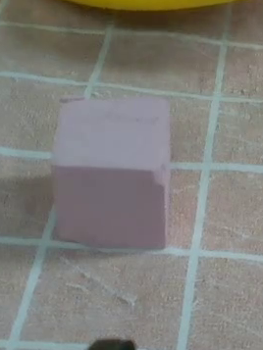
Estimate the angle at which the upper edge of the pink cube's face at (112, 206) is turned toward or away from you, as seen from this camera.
46° toward me
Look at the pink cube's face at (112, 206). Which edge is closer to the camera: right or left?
The right edge
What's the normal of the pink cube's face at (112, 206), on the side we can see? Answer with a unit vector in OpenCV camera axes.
(-0.14, 0.69, -0.71)
